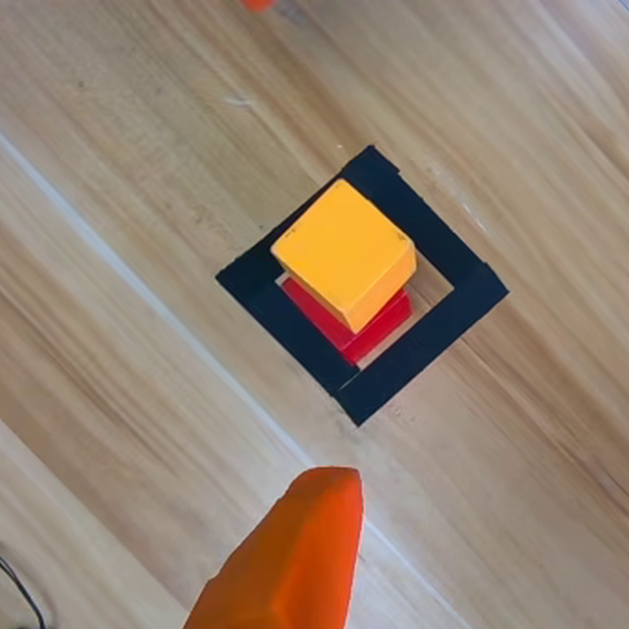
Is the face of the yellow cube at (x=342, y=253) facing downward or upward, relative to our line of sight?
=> Up
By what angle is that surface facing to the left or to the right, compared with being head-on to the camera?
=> 9° left
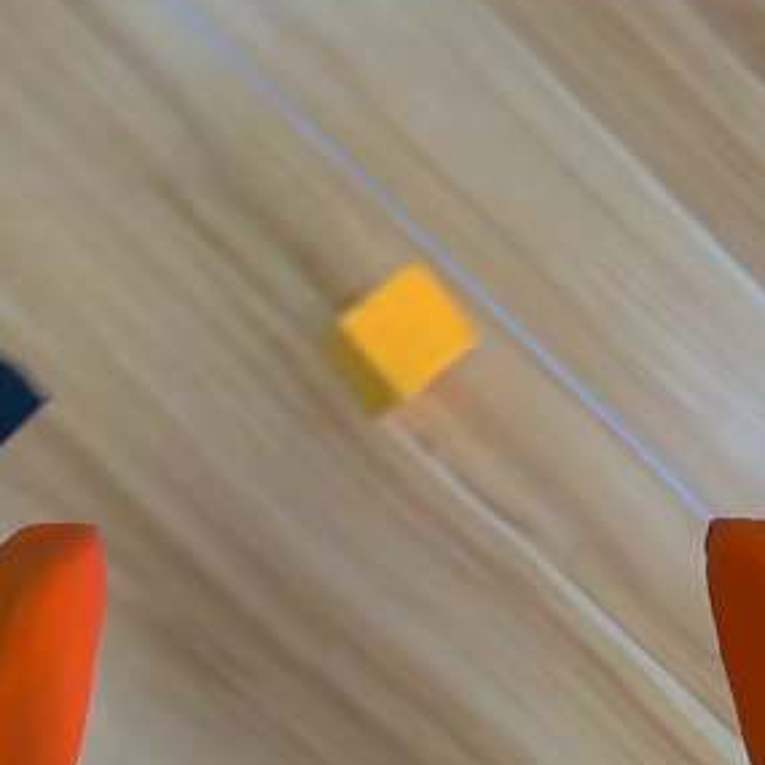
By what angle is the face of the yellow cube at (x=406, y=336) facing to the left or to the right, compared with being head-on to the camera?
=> 17° right
